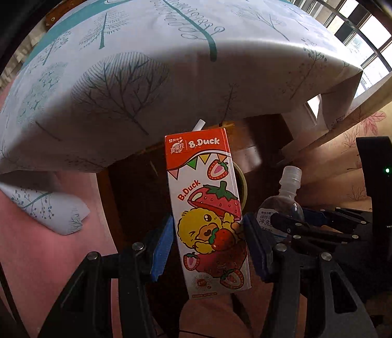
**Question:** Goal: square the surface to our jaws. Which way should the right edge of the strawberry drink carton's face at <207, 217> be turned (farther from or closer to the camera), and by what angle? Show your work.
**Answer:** Normal (right, down, forward): x=-0.03, y=-0.24, z=-0.97
Line between the fingertips: x=1.00, y=0.01, z=-0.06
Result: turn it 1 degree closer to the camera

